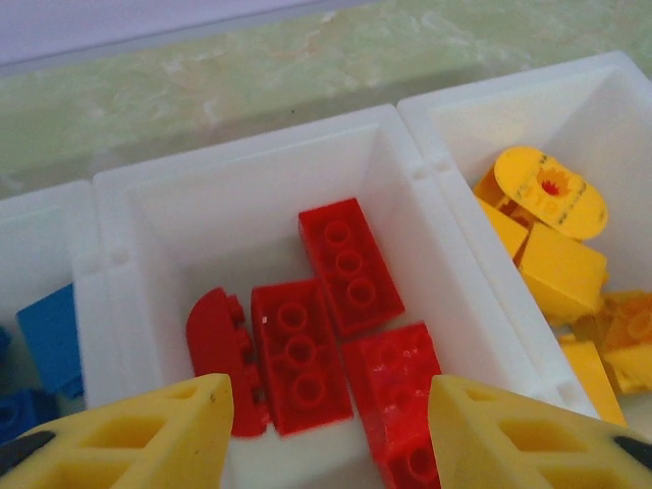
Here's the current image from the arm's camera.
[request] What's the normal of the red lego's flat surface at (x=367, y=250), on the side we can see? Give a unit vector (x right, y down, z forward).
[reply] (0.02, -0.32, -0.95)
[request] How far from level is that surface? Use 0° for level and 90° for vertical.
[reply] 6 deg
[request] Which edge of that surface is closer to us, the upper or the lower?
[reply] The lower edge
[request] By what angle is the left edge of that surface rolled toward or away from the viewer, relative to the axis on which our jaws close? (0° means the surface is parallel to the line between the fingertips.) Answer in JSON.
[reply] {"direction": "toward", "degrees": 2}
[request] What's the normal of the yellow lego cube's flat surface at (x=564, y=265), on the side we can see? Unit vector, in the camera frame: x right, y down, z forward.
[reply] (0.09, -0.43, -0.90)
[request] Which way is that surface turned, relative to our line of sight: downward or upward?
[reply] Up
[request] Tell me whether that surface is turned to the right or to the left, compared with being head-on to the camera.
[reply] Right
